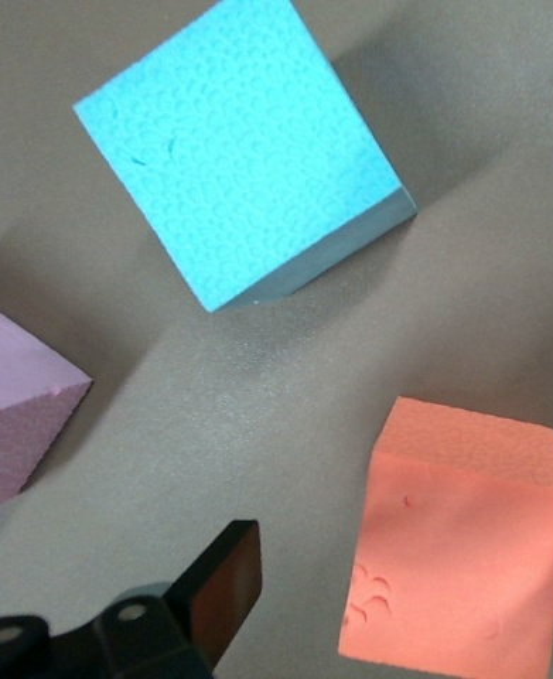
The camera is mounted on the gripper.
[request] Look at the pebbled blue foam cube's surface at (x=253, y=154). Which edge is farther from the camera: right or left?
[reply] The left edge
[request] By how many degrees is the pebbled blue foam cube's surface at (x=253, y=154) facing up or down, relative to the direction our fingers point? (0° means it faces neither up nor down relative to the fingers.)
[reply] 3 degrees down
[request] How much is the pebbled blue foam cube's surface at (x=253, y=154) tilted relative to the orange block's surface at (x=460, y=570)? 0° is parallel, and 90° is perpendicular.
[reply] 2 degrees
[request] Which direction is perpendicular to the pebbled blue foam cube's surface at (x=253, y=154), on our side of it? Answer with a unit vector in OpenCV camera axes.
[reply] [-0.33, 0.14, -0.94]
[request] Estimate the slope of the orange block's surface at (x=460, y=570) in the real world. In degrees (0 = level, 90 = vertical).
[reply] 2 degrees
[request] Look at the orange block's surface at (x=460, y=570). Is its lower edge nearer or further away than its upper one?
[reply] Further away
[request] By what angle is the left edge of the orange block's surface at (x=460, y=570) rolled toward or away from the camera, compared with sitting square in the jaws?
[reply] 1 degree away from the camera
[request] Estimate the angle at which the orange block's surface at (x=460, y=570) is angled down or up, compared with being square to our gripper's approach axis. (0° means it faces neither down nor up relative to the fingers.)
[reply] 2 degrees down
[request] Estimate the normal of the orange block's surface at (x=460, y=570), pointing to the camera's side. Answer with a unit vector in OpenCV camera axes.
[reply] [-0.33, 0.11, -0.94]
